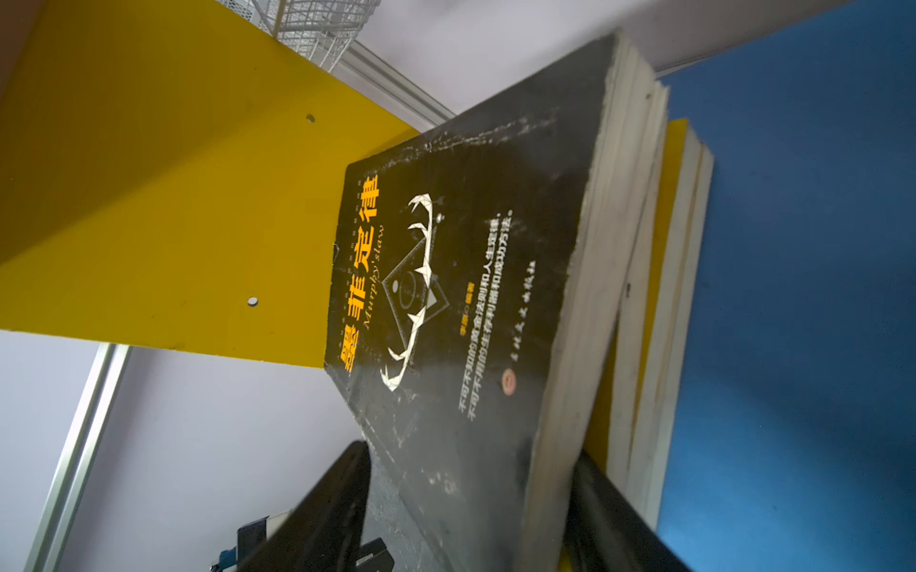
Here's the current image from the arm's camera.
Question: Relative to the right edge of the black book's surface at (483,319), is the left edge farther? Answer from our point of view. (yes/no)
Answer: yes

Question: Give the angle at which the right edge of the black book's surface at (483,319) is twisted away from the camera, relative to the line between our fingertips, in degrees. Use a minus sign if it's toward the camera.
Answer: -54

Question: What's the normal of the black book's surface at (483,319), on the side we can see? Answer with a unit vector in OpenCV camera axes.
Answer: (-0.81, -0.15, -0.56)

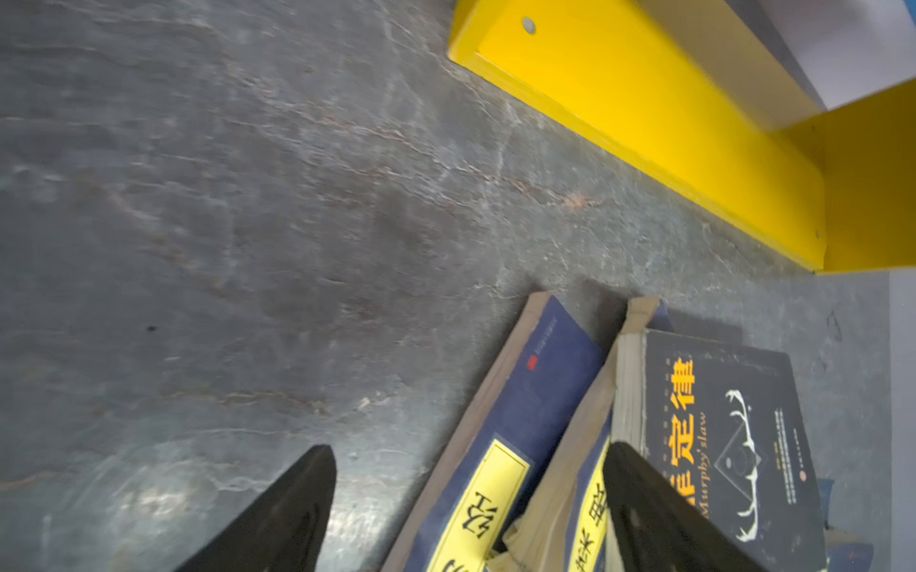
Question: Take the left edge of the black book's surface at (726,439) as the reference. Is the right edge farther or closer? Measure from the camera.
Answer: farther

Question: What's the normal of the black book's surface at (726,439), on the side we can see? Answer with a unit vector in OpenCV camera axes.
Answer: (0.45, -0.11, -0.88)

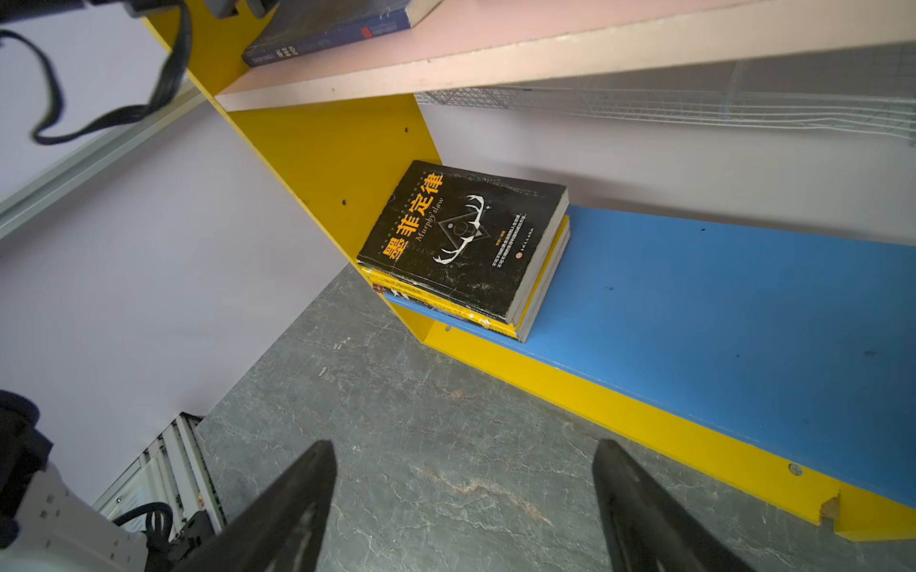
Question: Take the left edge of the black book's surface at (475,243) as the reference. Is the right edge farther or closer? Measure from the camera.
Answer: closer

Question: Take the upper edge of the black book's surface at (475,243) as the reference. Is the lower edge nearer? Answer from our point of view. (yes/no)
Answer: yes

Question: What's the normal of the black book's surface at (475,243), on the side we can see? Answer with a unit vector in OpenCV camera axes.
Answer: (-0.38, -0.47, -0.80)

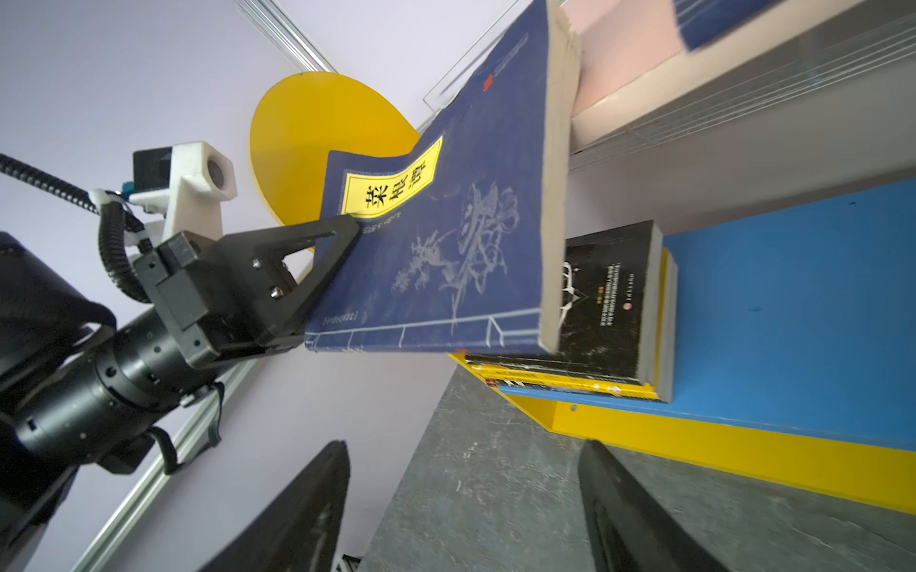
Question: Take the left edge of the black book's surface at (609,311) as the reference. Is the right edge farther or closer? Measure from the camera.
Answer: closer

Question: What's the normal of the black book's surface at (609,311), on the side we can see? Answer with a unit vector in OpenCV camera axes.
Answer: (-0.73, -0.47, -0.50)

